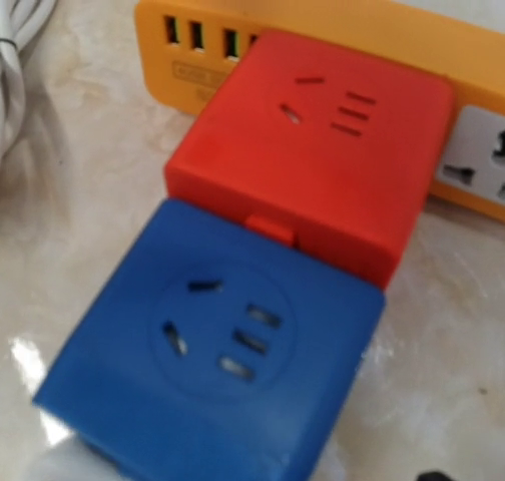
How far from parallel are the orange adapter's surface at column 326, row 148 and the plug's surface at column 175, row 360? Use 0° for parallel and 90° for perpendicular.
2°
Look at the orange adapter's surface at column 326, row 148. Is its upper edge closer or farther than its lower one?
Farther
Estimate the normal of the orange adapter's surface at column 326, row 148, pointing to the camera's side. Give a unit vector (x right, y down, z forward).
x=0.02, y=-0.53, z=-0.85
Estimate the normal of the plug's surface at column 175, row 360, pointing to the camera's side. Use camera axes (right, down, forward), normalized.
x=0.02, y=-0.50, z=-0.87
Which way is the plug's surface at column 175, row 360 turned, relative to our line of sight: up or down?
Up
